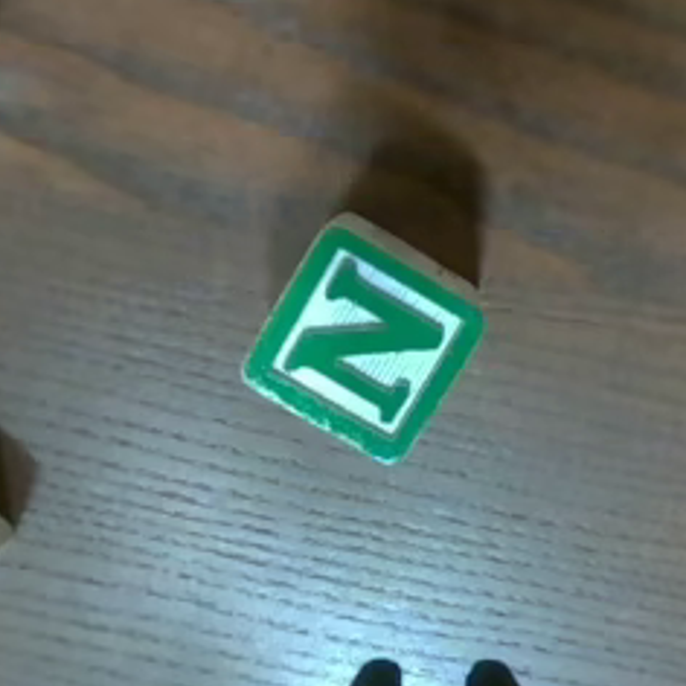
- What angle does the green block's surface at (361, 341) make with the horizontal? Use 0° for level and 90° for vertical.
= 1°
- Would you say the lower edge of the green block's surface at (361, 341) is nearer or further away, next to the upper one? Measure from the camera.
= further away
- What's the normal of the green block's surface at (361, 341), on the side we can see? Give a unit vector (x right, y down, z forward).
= [-0.09, 0.17, -0.98]
